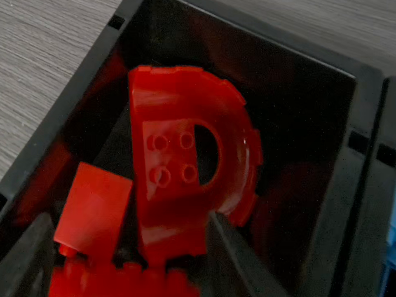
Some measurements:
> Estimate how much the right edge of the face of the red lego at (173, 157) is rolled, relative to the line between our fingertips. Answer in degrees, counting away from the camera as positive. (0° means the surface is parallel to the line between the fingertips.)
8
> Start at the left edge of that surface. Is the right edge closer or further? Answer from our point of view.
Further
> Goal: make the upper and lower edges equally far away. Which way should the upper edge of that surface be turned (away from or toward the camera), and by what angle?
Turn it toward the camera by 3°
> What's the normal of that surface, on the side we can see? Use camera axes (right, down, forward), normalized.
x=0.35, y=-0.08, z=-0.93
